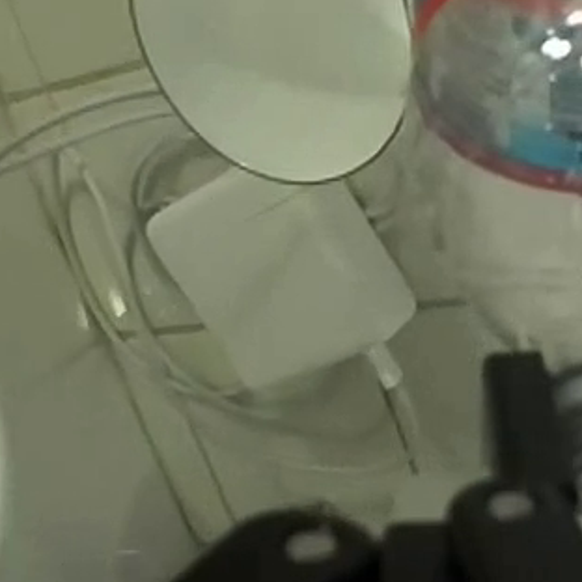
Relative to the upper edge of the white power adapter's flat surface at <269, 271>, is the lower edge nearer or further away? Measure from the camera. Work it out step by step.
Normal (right, down, forward): x=-0.50, y=0.43, z=-0.75
Result: Further away
